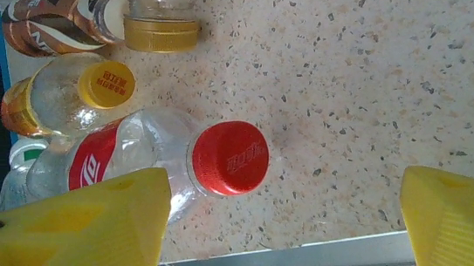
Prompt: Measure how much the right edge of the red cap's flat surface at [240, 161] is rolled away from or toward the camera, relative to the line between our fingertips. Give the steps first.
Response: Normal (right, down, forward): [0.47, -0.13, -0.87]
Line between the fingertips: [0.99, 0.00, -0.14]
Result: 36° away.

